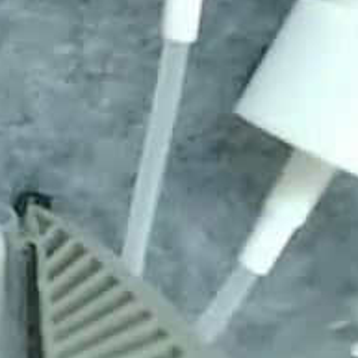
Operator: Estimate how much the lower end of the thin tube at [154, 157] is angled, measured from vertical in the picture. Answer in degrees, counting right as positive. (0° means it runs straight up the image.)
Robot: -12
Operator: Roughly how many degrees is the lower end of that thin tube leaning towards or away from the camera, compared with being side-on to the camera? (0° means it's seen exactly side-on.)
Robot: 18° away from the camera
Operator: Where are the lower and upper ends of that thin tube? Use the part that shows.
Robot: [129, 272] and [179, 42]
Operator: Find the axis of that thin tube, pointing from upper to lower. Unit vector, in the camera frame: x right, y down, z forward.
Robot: x=-0.21, y=0.92, z=0.32
